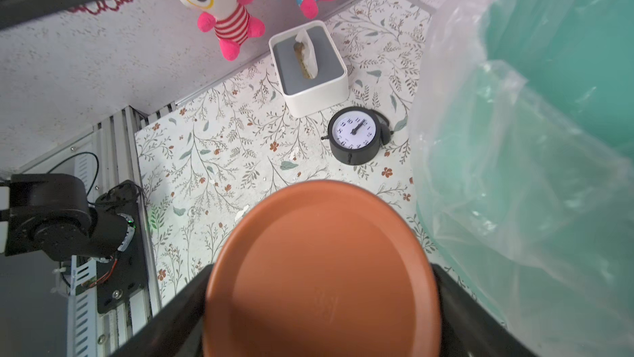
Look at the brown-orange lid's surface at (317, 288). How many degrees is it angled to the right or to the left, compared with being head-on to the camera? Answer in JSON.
{"direction": "none", "degrees": 0}
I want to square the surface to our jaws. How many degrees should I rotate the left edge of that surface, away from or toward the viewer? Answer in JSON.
{"turn": "away", "degrees": 1}
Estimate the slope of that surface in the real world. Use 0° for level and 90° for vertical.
12°
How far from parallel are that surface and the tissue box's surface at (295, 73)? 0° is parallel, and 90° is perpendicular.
14°
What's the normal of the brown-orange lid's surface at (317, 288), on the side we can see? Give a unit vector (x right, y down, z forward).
(0.00, -0.32, -0.95)
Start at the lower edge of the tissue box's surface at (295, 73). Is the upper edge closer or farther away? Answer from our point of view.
farther away
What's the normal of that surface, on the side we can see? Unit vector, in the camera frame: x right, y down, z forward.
(-0.22, -0.40, -0.89)
